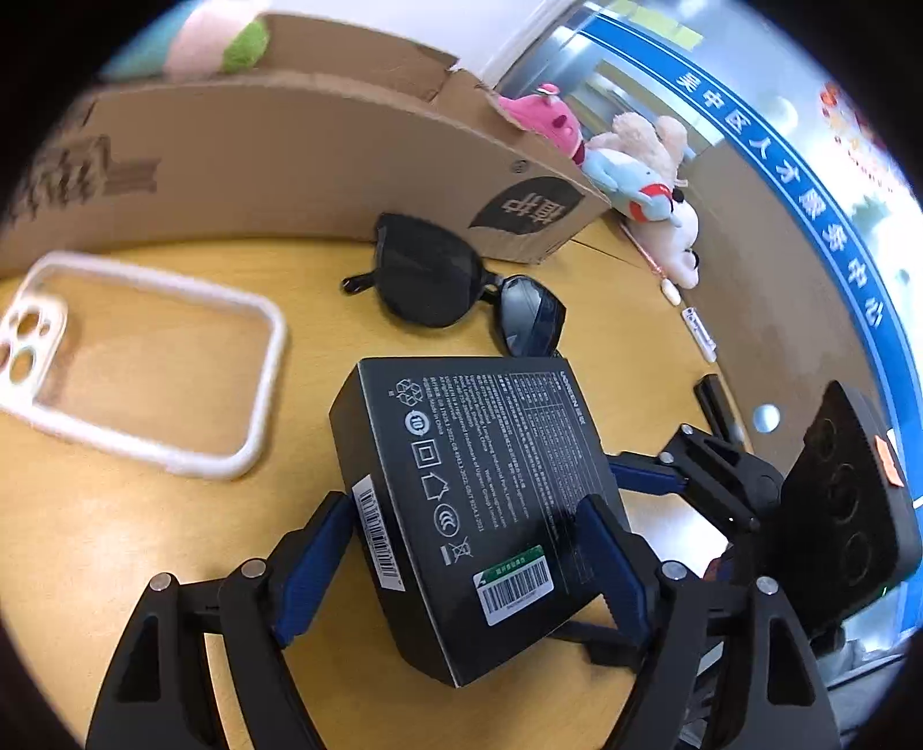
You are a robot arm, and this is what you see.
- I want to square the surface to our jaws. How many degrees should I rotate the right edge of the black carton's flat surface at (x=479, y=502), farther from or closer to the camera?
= turn it closer to the camera by 30°
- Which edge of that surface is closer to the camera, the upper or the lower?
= lower
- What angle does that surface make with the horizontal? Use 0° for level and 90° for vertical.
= 3°
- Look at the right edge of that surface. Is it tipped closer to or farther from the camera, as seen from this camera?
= farther
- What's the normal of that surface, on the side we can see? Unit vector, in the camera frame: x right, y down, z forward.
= (0.51, -0.42, -0.75)
